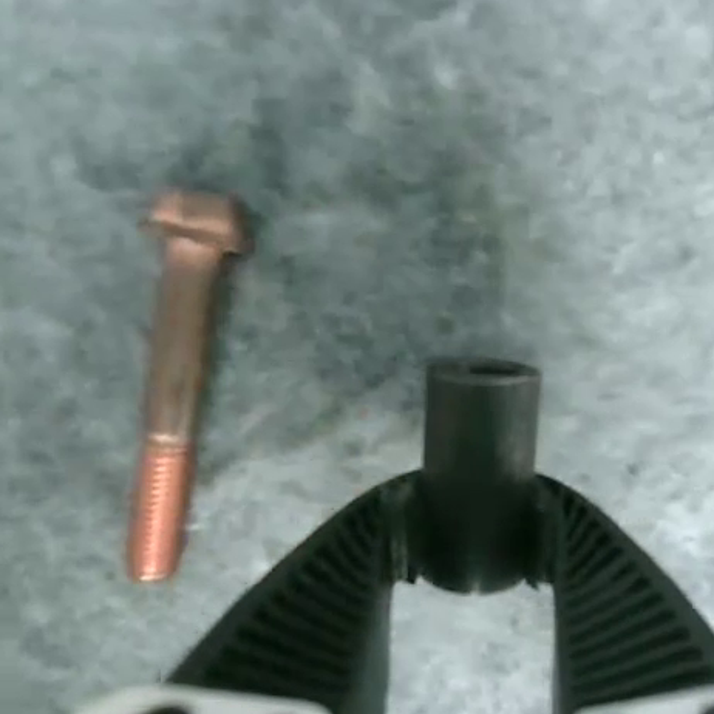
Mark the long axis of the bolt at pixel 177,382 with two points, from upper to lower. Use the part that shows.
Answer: 204,192 and 149,581
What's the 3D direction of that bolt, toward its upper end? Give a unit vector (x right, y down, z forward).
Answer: (0.15, -0.98, -0.10)
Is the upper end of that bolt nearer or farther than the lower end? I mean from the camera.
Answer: Nearer.
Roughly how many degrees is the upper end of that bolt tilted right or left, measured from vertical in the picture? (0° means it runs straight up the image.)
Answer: Right by 8 degrees.
